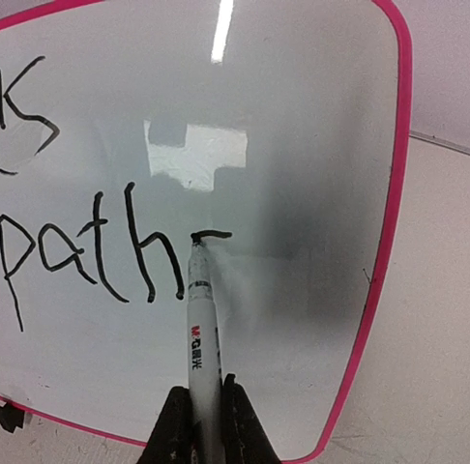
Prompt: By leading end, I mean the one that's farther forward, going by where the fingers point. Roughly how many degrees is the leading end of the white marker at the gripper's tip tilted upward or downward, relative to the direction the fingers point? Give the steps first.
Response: Ends: upper column 197, row 234; lower column 209, row 463
Axis, lower to upper (right, down, forward): x=-0.12, y=-0.62, z=0.78
Fingers: x=-0.08, y=-0.44, z=0.89
Result: 12 degrees up

